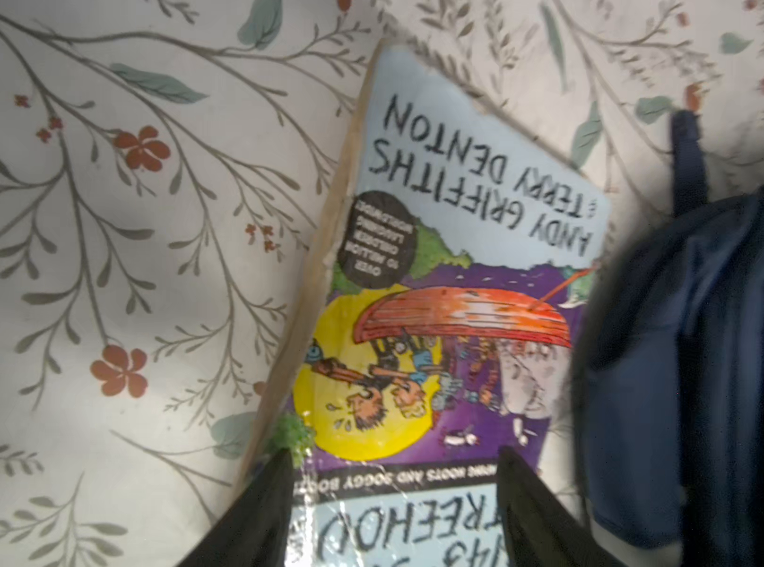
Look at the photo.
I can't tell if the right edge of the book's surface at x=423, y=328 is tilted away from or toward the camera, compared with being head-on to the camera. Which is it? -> away from the camera
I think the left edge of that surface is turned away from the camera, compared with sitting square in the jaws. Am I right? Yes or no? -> no
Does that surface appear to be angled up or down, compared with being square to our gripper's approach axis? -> up
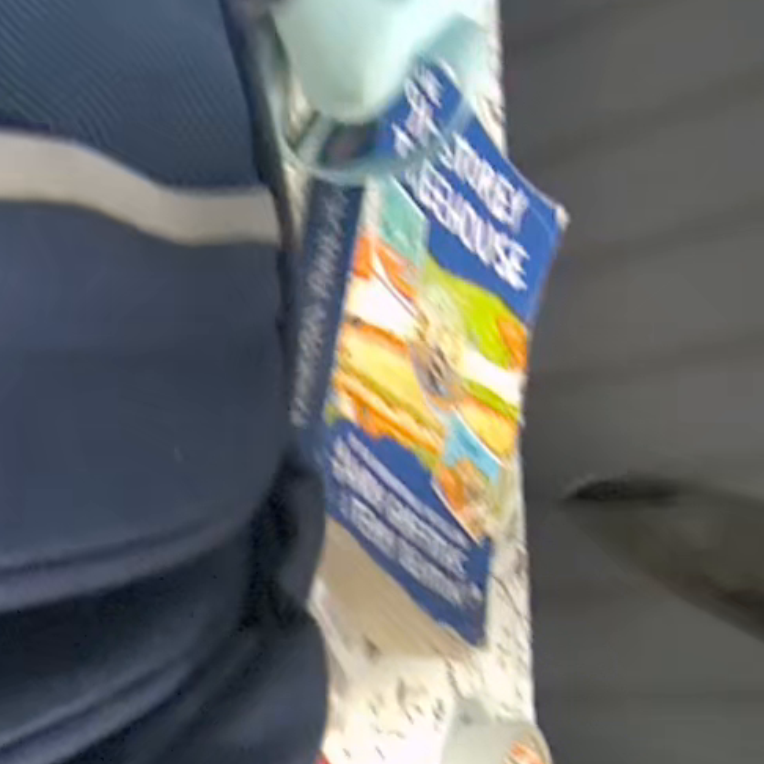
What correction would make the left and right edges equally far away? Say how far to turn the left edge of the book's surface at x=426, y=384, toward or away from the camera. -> turn it away from the camera by 66 degrees
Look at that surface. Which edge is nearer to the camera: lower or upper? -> the lower edge
